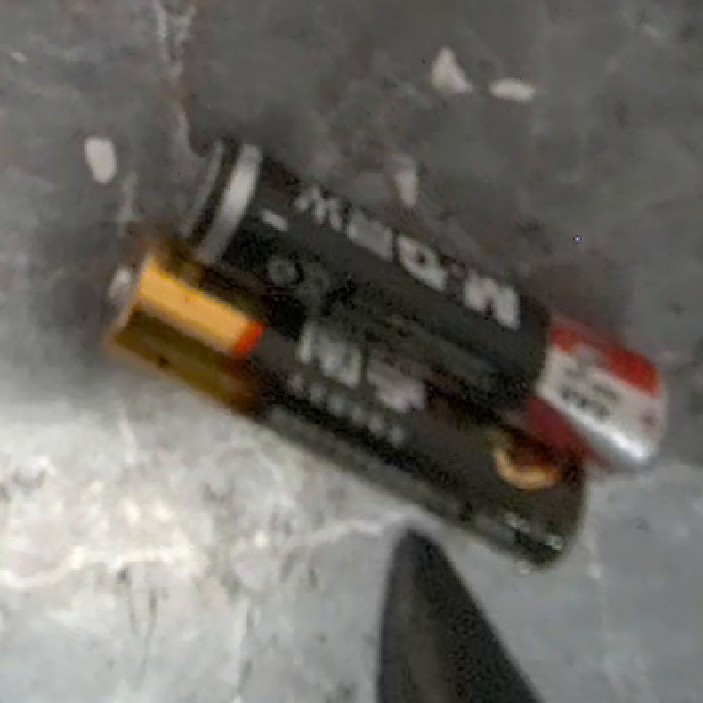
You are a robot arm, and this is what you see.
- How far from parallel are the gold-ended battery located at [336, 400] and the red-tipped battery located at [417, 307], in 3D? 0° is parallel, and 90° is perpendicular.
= 3 degrees
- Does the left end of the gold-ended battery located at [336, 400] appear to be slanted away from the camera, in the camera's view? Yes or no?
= no
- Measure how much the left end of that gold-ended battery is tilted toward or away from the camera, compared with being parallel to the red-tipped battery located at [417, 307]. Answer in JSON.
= {"direction": "toward", "degrees": 3}
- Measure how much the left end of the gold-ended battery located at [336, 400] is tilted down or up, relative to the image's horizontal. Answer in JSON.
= {"direction": "up", "degrees": 26}
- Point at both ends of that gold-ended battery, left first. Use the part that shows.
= [115, 292] and [580, 520]
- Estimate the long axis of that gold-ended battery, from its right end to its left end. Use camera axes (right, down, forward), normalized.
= x=-0.88, y=-0.37, z=-0.28
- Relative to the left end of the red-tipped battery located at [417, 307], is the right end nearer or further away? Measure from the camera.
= further away
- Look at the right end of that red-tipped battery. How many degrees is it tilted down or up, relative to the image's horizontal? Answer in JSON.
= {"direction": "down", "degrees": 26}
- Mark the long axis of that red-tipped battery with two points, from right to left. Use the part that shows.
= [665, 431] and [195, 197]
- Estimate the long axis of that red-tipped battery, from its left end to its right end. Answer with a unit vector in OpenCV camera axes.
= x=0.89, y=0.38, z=0.24
